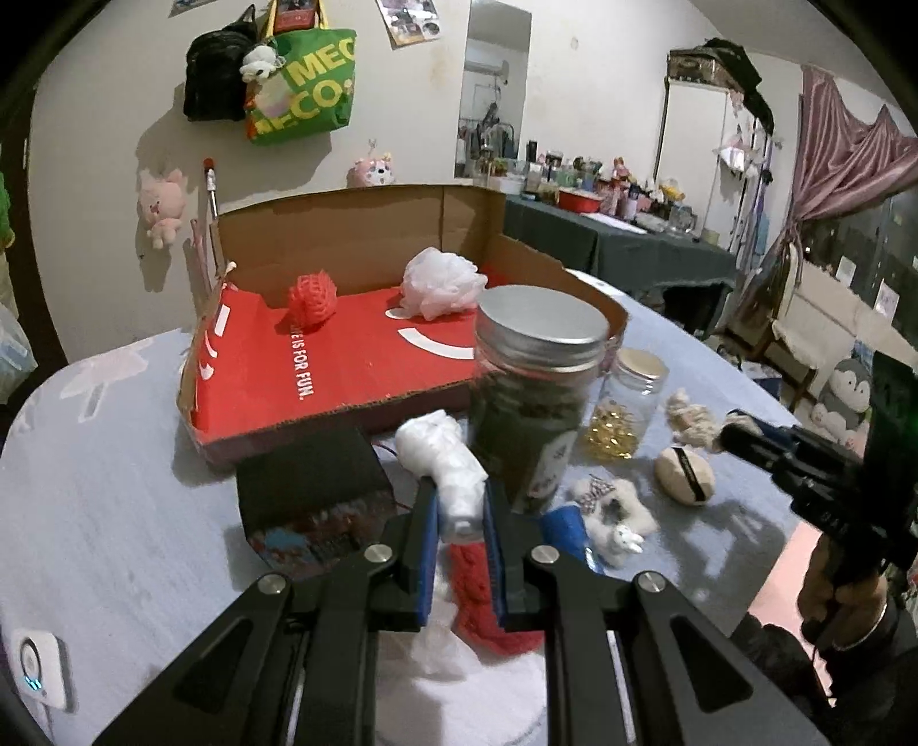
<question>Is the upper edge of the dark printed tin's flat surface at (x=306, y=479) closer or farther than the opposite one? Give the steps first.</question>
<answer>Normal (right, down, forward): x=0.08, y=-0.80, z=-0.59
Result: Farther</answer>
